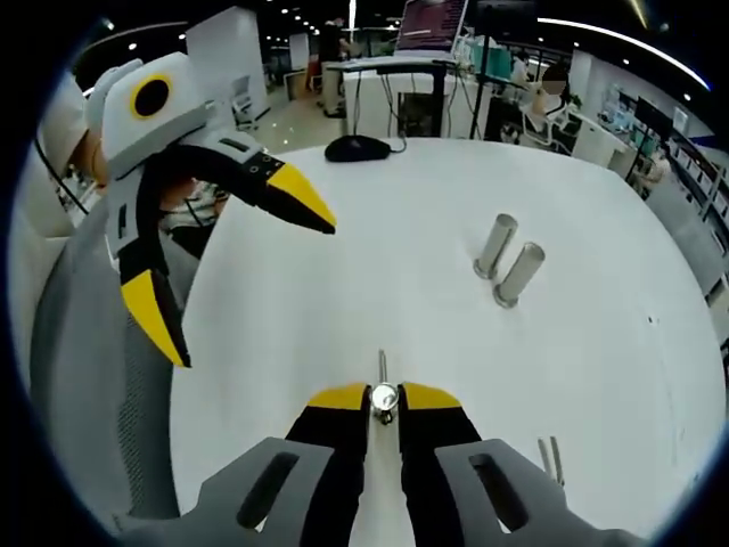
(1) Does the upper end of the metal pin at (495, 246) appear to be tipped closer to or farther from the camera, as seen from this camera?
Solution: Closer.
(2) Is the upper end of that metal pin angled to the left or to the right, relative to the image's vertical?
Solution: Right.
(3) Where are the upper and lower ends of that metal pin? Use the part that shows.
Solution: (510, 216) and (480, 276)
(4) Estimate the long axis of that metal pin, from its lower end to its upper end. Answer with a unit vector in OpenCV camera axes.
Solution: [-0.03, -0.61, -0.79]
